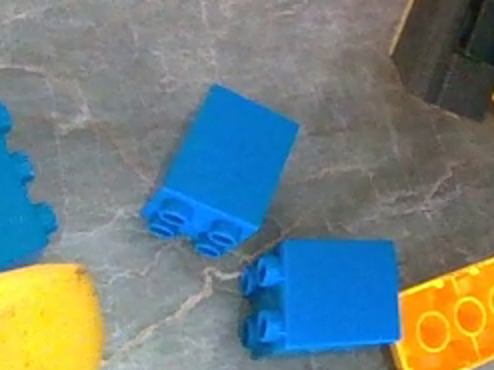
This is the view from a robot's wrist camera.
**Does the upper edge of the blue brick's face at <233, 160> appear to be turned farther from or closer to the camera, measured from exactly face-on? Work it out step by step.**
Normal (right, down, forward): x=0.29, y=-0.28, z=-0.91
Result: Farther

